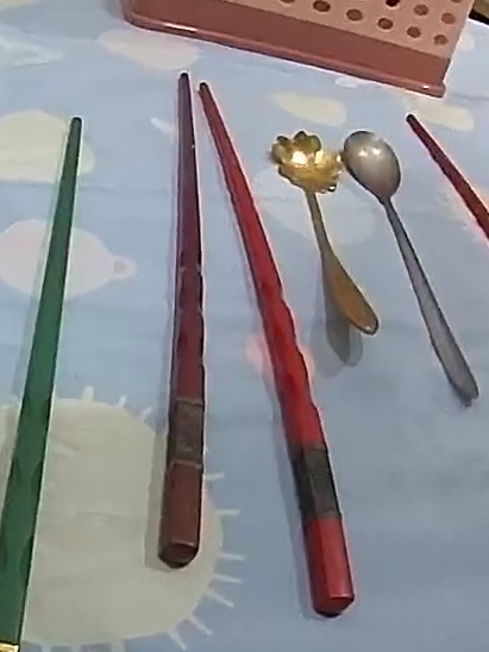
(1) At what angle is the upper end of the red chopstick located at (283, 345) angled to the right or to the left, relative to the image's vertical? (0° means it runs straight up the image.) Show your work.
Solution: Ends: upper (201, 83); lower (336, 615)
Result: Left by 14°
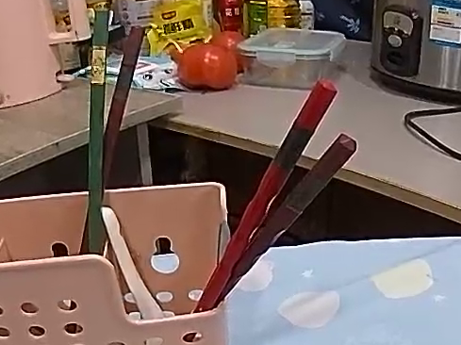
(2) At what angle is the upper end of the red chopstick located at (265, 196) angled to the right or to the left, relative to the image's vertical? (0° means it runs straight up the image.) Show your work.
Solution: Ends: upper (330, 81); lower (201, 313)
Result: Right by 29°
